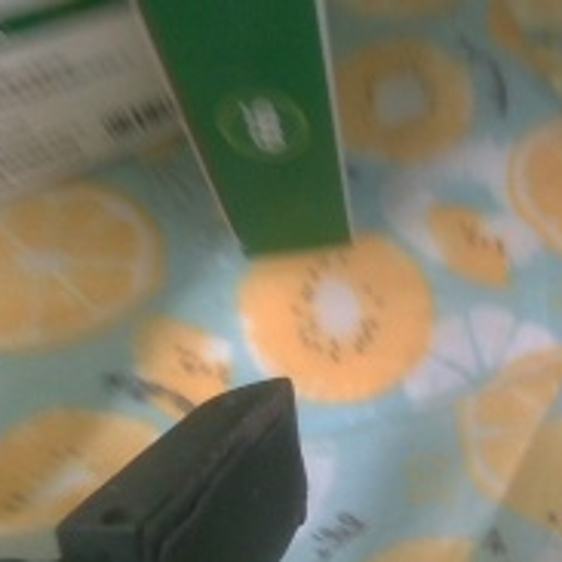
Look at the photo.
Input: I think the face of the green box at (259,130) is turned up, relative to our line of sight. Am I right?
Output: No
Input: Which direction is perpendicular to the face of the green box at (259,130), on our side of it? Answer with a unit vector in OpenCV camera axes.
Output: x=0.09, y=0.80, z=-0.59
